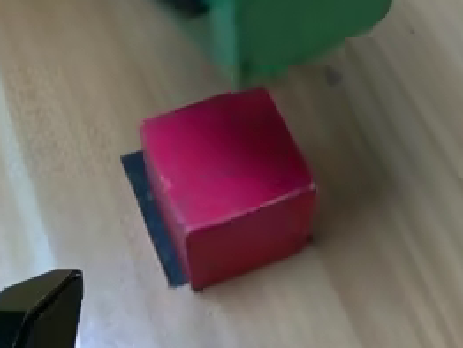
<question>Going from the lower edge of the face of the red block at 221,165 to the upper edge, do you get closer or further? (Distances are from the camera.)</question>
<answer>further</answer>
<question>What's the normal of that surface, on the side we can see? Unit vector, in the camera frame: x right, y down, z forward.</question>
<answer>x=0.01, y=-0.54, z=-0.84</answer>
